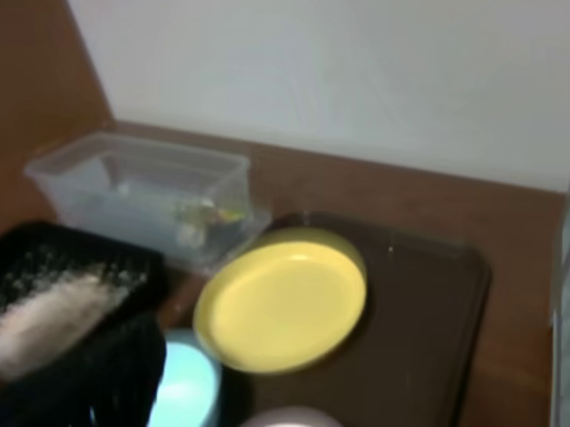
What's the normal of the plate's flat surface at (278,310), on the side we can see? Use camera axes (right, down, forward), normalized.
x=-0.17, y=-0.81, z=-0.56
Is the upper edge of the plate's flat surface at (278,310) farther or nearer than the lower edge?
farther
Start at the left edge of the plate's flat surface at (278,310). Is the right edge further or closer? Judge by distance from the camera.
closer
